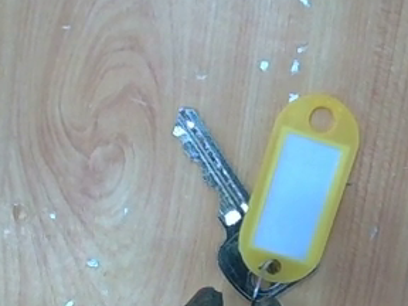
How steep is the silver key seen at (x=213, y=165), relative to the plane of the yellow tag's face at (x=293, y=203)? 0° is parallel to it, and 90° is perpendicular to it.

0 deg.

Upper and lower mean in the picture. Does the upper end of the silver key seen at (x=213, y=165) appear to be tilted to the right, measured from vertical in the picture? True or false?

False.

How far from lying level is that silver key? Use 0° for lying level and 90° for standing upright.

0 deg.

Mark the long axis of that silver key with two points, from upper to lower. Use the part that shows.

(x=178, y=110) and (x=247, y=219)

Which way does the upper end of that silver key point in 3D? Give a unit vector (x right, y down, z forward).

(-0.53, -0.85, 0.02)

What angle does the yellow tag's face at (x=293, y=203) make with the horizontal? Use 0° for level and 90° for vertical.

2 deg.

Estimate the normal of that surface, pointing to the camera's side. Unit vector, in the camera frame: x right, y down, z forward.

(-0.08, 0.03, -1.00)

